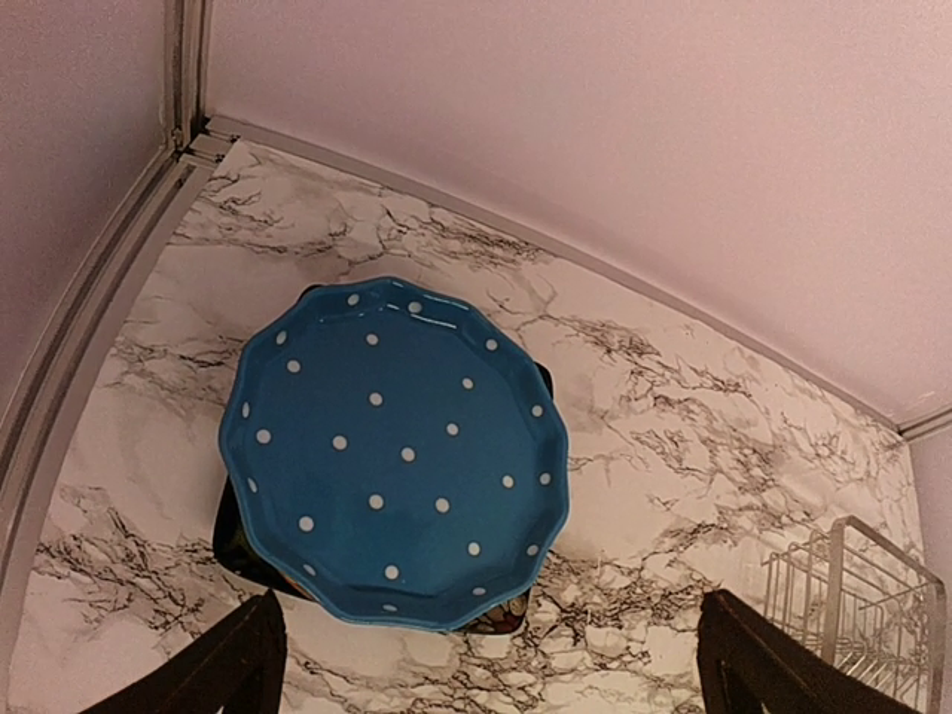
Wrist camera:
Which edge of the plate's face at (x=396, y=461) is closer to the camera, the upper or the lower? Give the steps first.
Normal (right, down, forward): (0.45, -0.44, -0.78)
Result: Lower.
